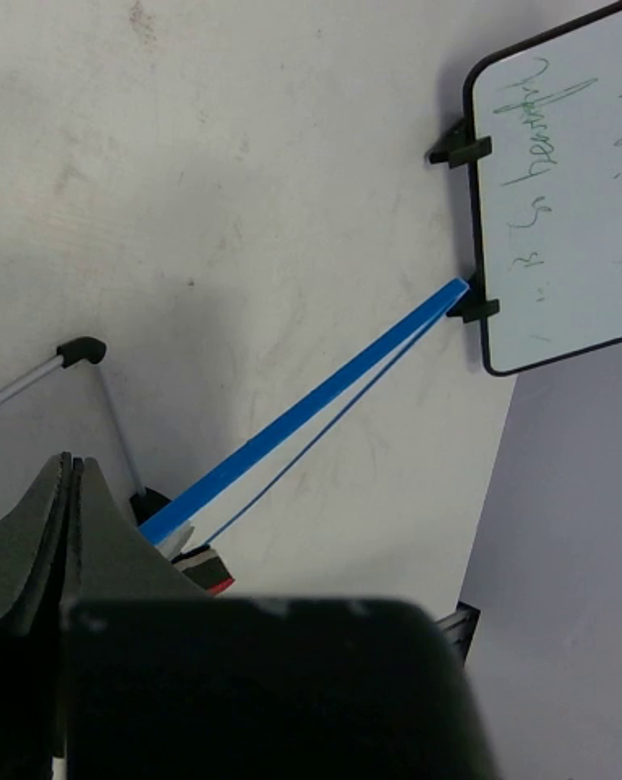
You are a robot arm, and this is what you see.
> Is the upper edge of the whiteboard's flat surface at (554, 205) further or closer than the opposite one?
closer
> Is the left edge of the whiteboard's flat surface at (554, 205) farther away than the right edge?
no
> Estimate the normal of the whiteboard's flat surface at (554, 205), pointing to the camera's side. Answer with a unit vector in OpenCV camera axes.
(0.24, 0.61, -0.75)
